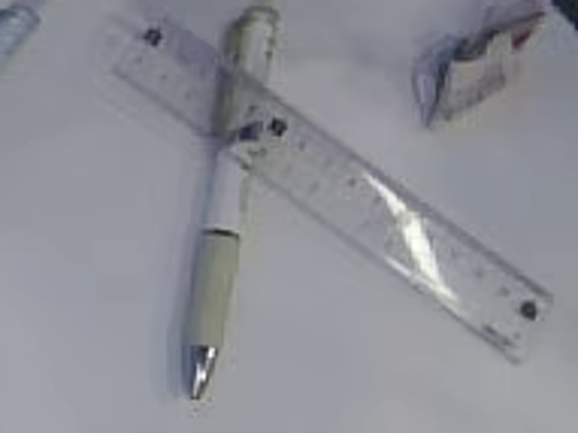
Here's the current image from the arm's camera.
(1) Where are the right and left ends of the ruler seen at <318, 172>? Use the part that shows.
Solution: <542, 337> and <116, 25>
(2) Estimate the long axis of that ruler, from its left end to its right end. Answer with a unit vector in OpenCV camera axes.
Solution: (0.75, 0.62, 0.23)
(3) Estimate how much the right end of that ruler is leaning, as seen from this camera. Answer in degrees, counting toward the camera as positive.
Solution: -13
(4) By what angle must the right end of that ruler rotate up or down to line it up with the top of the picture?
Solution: Turn it 36 deg up.
